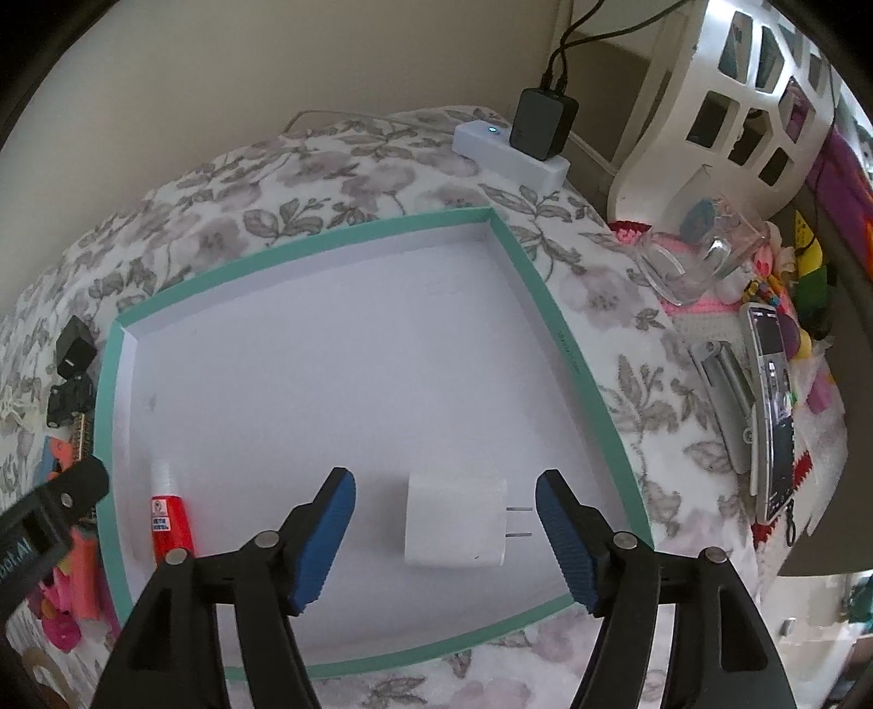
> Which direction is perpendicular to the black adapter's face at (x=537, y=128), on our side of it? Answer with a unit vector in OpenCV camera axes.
[-0.61, 0.67, -0.43]
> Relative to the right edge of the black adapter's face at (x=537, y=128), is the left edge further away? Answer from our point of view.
Yes.
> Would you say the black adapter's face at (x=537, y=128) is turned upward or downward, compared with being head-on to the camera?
Down.
